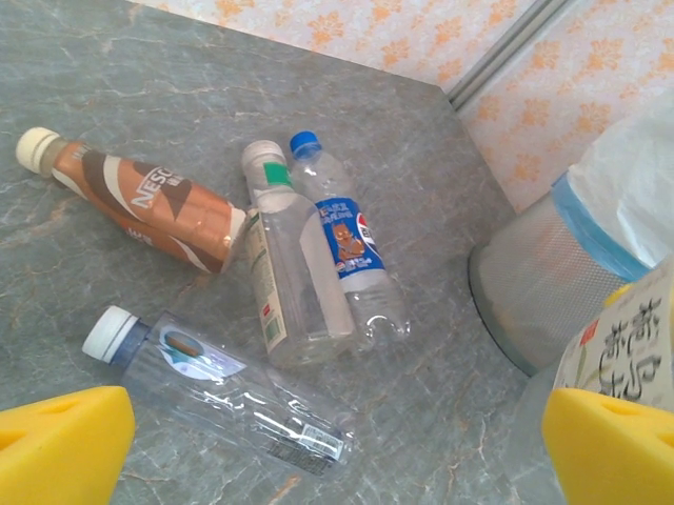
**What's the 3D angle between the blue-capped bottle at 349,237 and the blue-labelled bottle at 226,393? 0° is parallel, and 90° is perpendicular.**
50 degrees

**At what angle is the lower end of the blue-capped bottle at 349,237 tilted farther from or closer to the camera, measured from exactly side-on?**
closer to the camera by 26 degrees

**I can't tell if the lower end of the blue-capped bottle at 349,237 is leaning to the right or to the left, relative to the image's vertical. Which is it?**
to the right

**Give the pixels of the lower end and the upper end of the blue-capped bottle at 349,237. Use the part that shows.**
393,343 and 304,130

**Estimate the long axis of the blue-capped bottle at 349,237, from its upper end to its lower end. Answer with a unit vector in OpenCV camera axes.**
[0.34, 0.86, -0.39]

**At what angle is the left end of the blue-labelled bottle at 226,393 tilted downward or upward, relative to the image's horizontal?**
upward by 26 degrees

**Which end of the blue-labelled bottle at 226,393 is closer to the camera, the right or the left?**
the left end

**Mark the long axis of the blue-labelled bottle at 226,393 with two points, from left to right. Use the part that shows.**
93,327 and 353,456

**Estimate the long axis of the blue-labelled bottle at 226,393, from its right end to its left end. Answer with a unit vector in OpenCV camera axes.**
[-0.84, -0.51, -0.20]

